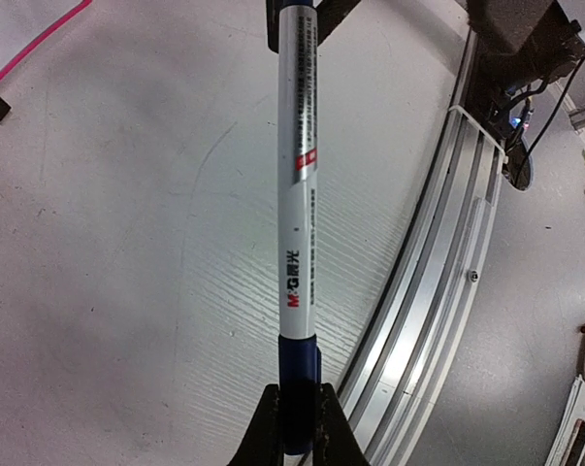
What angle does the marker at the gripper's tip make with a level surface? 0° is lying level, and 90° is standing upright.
14°

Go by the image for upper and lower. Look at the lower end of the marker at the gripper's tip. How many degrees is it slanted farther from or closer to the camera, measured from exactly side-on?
farther by 6°

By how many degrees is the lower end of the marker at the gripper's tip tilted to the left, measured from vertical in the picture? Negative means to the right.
0

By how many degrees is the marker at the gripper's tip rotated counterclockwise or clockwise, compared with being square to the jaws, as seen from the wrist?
CW by 1°

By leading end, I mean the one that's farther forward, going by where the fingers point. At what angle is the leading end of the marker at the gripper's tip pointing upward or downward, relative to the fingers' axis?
up by 68°

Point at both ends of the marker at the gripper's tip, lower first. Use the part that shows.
298,454 and 300,0

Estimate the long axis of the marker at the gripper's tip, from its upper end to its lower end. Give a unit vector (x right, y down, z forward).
[0.00, 1.00, 0.08]

